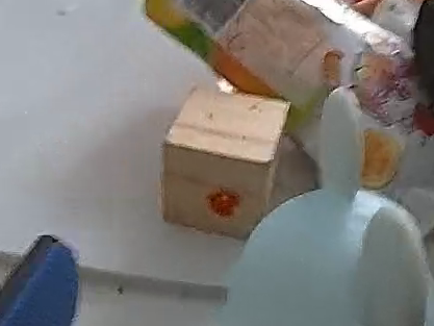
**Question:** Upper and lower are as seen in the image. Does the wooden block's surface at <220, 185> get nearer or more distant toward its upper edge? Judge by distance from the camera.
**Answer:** nearer

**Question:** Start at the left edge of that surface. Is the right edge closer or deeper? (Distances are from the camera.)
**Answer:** closer

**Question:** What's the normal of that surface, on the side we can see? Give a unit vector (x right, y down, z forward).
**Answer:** x=-0.24, y=0.58, z=-0.78

